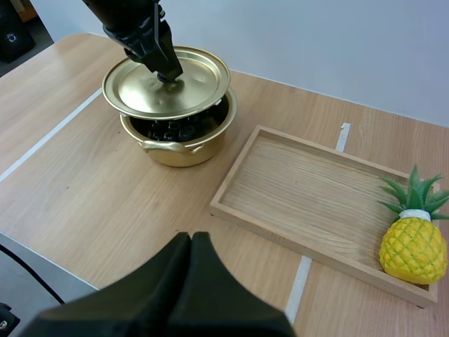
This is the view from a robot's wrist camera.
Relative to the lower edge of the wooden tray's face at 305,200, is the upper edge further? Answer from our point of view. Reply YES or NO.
YES
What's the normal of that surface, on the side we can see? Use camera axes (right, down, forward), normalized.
[-0.02, -0.59, -0.81]
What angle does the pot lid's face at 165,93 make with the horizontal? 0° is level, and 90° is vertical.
3 degrees
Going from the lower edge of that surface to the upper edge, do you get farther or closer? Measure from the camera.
farther
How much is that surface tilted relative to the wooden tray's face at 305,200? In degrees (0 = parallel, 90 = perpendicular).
3 degrees
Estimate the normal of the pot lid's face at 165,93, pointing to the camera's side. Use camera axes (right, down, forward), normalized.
[0.03, -0.61, -0.79]
